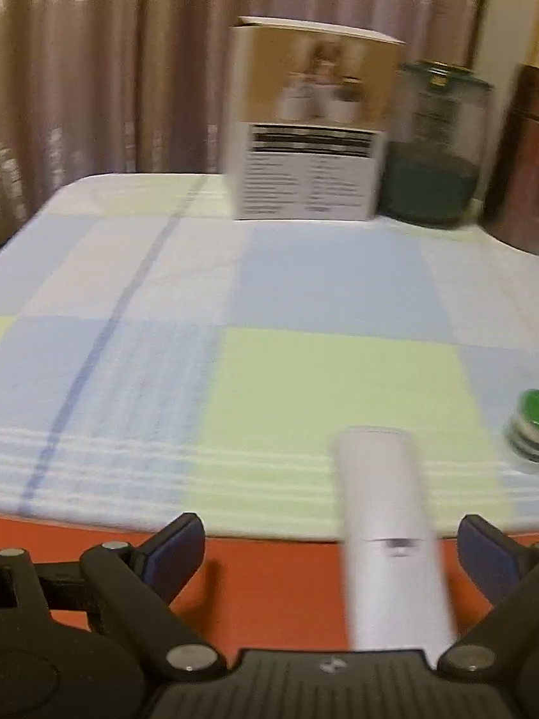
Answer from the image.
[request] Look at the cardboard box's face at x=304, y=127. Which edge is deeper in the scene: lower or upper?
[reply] The lower edge.
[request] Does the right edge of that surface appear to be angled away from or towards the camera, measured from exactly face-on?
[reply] Away from the camera.
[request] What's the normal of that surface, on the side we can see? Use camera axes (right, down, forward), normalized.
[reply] [0.17, 0.62, -0.77]
